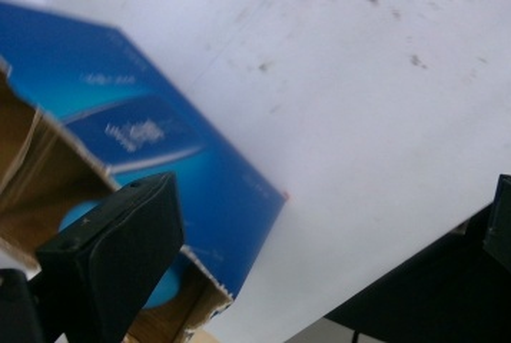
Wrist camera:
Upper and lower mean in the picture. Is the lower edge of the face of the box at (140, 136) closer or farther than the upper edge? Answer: closer
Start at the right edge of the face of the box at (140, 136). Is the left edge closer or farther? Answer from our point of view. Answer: closer
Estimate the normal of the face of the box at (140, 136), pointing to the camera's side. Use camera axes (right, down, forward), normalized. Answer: [0.68, -0.63, -0.38]
